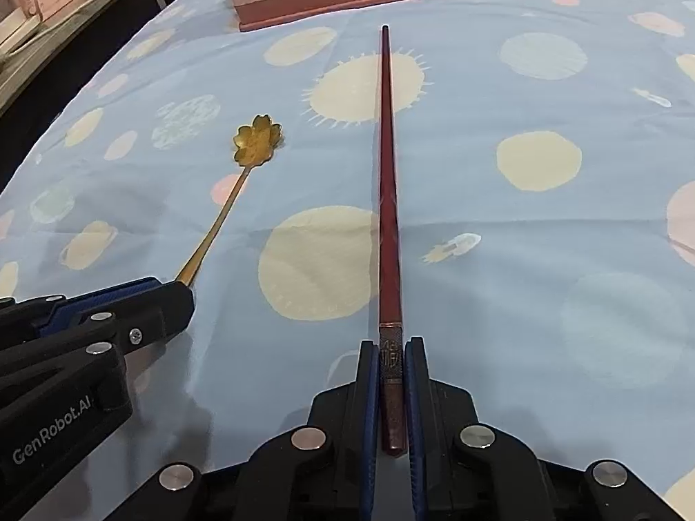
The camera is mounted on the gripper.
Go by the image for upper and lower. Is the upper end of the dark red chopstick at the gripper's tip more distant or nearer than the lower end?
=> More distant
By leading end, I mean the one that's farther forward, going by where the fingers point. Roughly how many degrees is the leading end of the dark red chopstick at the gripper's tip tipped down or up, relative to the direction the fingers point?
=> Up by 39°
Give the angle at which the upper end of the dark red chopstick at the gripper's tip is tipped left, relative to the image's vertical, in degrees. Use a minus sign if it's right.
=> 1
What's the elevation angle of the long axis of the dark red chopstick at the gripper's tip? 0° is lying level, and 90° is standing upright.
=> 1°
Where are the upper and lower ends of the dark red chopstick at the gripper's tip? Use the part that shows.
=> 384,25 and 393,457
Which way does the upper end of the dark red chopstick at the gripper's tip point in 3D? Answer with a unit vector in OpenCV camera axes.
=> x=0.04, y=-0.82, z=0.57
